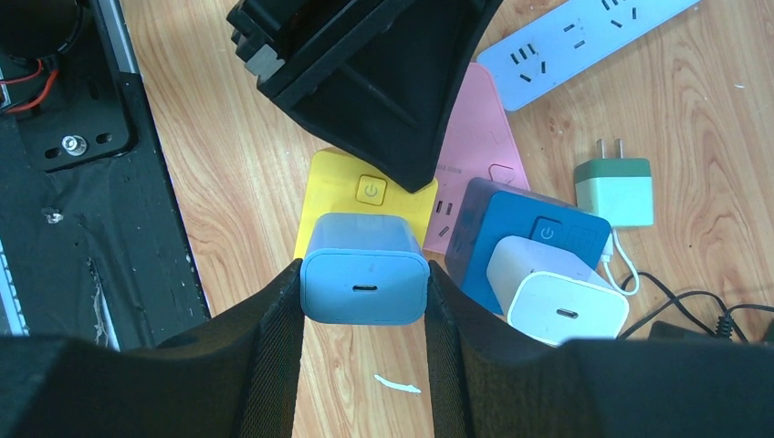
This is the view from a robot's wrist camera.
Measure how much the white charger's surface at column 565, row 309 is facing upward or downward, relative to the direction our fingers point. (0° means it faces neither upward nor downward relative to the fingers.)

35° up

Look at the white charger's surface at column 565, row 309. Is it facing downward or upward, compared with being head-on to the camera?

down

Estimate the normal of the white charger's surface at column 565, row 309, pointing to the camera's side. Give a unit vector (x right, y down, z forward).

[-0.02, 0.26, -0.96]

